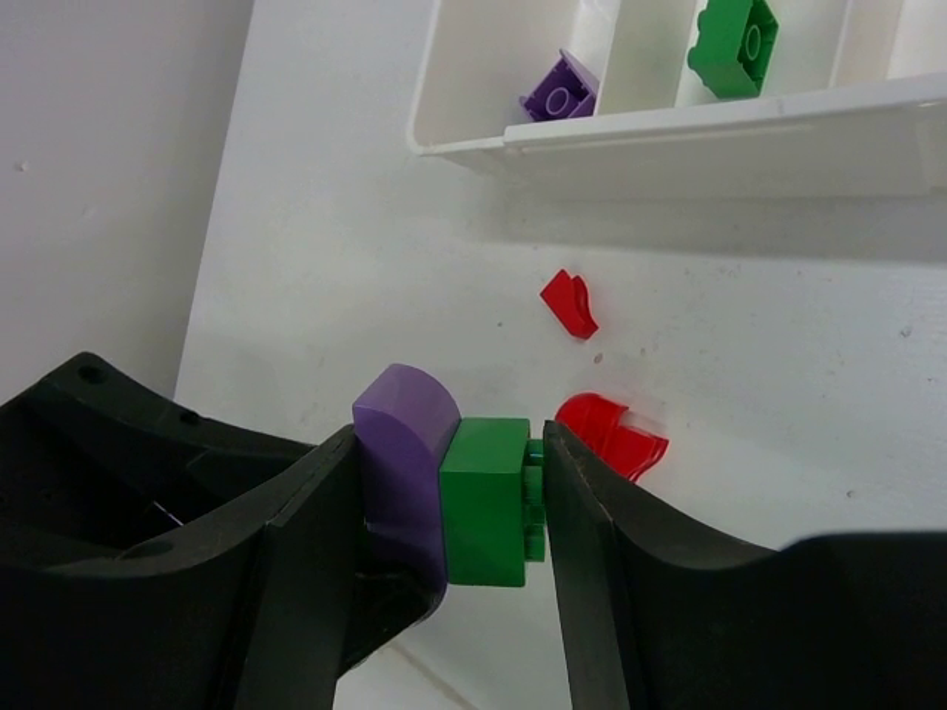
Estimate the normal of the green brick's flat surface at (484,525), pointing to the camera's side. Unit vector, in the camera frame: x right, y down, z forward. [-0.20, 0.23, -0.95]
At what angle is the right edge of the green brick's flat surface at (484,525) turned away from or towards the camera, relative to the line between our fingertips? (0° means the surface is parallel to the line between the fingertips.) Towards the camera by 11°
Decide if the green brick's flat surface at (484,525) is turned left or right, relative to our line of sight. Left
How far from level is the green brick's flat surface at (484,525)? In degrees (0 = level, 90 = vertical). 37°
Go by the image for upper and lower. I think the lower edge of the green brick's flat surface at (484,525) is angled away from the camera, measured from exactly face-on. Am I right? Yes
